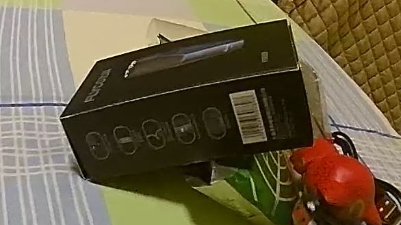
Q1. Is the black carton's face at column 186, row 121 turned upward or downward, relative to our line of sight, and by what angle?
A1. down by 27 deg

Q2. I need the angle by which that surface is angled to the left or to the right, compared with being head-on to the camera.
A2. left by 8 deg

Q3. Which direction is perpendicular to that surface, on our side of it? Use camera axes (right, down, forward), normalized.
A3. (-0.10, 0.44, -0.89)

